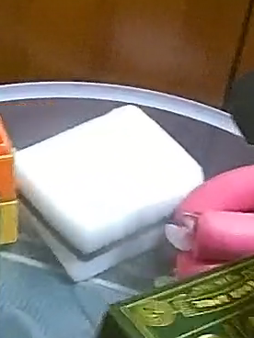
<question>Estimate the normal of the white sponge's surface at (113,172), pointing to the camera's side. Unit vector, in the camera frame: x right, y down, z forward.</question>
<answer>x=0.11, y=-0.71, z=-0.70</answer>
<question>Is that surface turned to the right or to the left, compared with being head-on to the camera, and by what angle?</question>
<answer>right by 8 degrees</answer>
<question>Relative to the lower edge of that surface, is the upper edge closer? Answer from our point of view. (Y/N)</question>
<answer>N</answer>
